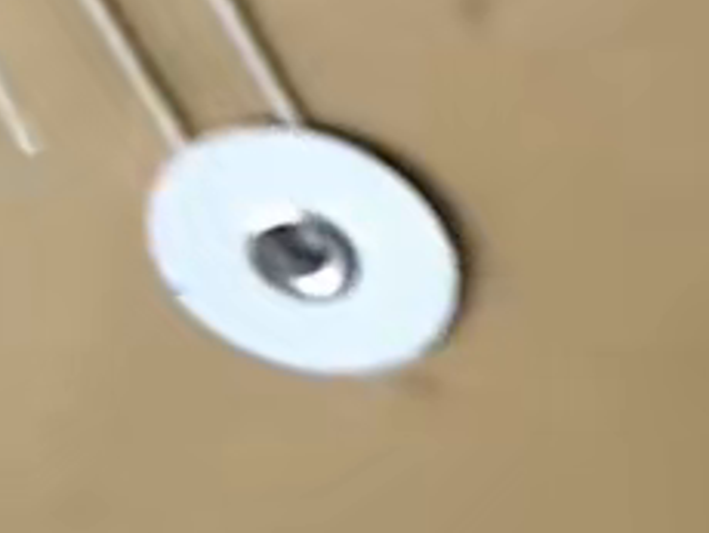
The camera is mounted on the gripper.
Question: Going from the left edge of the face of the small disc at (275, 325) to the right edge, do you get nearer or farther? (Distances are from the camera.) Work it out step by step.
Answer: Normal (right, down, forward): [-0.33, 0.66, -0.67]
Result: Nearer

